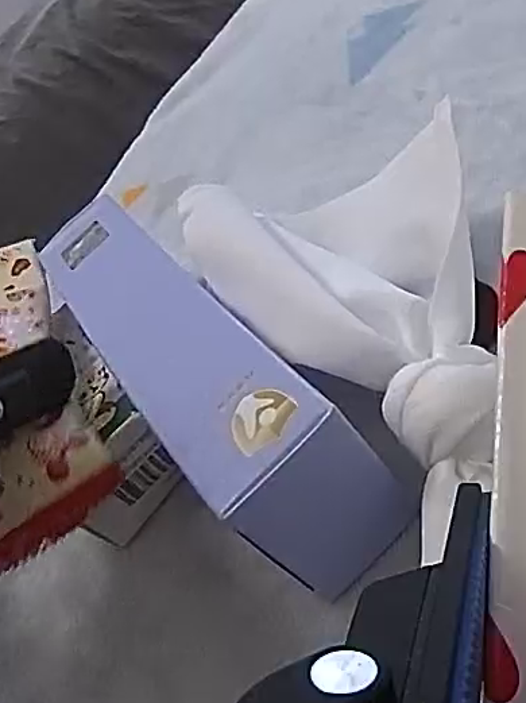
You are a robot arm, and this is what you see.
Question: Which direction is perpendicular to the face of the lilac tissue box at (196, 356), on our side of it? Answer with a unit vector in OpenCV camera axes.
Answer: (-0.53, -0.57, -0.62)

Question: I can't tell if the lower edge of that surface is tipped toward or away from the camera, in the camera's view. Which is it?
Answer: toward

